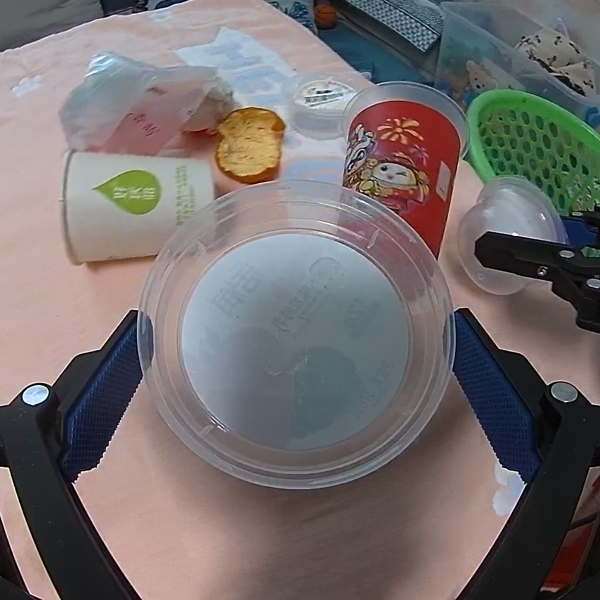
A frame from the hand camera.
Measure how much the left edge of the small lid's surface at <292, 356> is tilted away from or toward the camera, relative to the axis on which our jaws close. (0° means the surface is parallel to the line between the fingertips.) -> 0 degrees.
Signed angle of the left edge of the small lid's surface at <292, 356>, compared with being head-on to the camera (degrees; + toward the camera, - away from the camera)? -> 0
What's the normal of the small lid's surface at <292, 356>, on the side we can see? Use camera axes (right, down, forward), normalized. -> (0.03, -0.09, -1.00)
